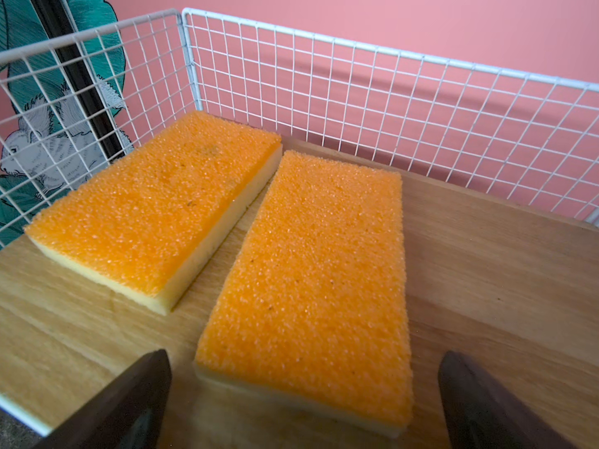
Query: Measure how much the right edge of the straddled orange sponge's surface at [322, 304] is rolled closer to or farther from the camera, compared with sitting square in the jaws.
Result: farther by 4 deg
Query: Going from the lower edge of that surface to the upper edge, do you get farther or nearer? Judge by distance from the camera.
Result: farther
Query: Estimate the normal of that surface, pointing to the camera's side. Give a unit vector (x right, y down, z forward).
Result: [0.06, -0.68, -0.73]
